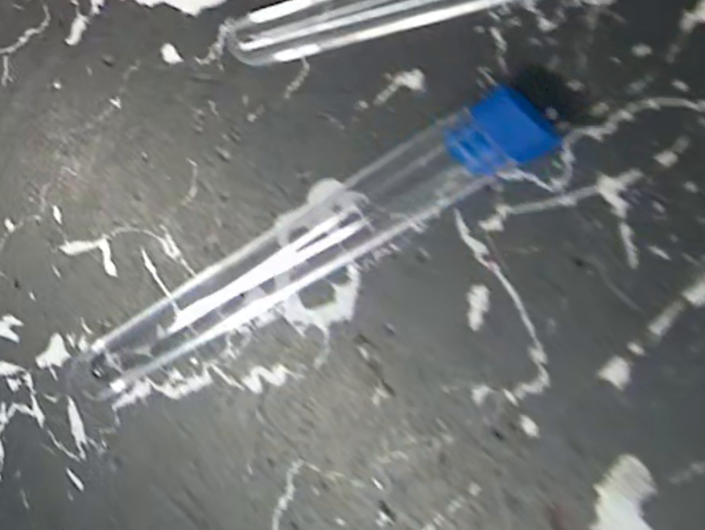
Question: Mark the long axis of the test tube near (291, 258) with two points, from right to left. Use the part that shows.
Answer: (538, 109) and (72, 391)

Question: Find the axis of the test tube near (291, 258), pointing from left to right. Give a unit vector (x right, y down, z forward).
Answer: (0.76, -0.52, -0.40)

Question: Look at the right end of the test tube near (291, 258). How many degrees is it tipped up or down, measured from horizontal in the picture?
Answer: 31 deg up

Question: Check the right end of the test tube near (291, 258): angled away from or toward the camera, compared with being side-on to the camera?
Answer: toward

